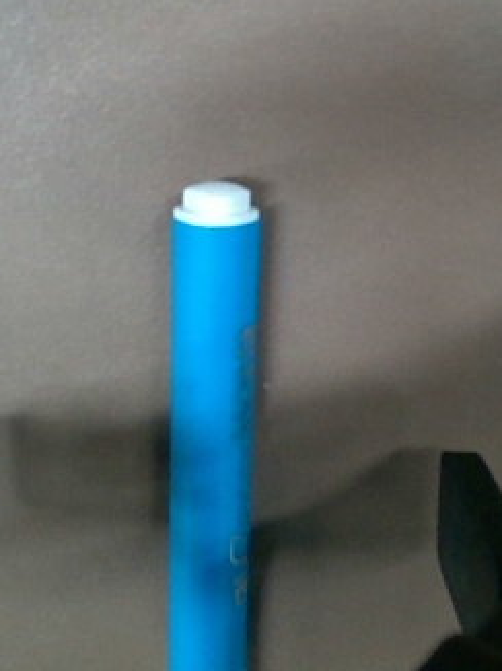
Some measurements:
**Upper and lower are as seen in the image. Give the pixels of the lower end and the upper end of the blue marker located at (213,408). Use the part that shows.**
(212,670) and (213,182)

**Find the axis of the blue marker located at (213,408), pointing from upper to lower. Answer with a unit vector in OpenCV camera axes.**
x=-0.01, y=0.95, z=0.33

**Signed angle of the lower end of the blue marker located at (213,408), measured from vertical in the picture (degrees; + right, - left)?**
0

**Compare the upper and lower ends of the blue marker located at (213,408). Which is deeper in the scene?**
The lower end

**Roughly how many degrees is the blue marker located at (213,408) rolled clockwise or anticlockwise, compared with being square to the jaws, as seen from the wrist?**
1° clockwise

